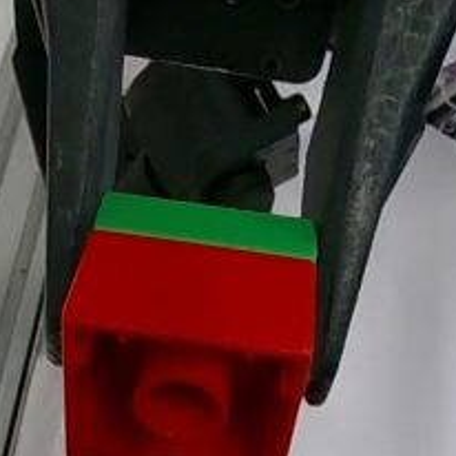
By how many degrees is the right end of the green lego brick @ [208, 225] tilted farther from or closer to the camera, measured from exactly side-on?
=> 2° closer
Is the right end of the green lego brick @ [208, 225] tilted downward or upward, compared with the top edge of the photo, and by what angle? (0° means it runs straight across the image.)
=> 9° down
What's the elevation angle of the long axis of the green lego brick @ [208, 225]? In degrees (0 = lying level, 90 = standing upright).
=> 26°
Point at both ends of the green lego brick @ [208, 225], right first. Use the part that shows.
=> [318, 242] and [97, 208]
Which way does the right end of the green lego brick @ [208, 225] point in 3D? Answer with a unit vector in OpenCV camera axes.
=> (0.99, 0.15, 0.00)
